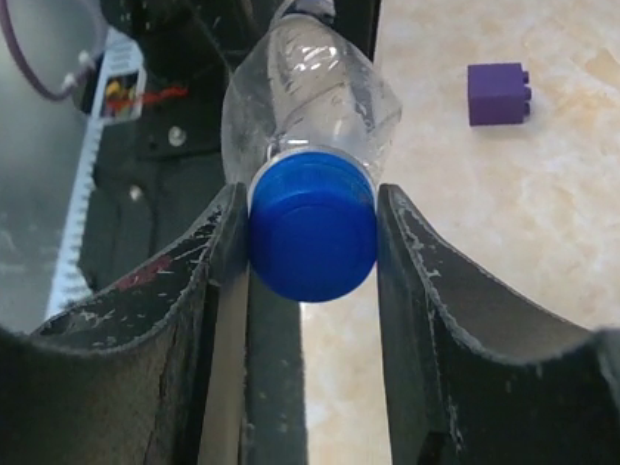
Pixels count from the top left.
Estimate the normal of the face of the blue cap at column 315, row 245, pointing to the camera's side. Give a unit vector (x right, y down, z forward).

[0.03, 0.46, -0.89]

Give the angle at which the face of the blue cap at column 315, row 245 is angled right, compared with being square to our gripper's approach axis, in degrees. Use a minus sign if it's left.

4

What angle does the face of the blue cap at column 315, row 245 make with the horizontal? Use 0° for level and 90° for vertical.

58 degrees

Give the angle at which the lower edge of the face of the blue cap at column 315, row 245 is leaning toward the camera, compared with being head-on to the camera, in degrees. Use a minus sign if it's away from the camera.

-28

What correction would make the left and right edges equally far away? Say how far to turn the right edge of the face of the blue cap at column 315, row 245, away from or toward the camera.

turn it 2 degrees toward the camera

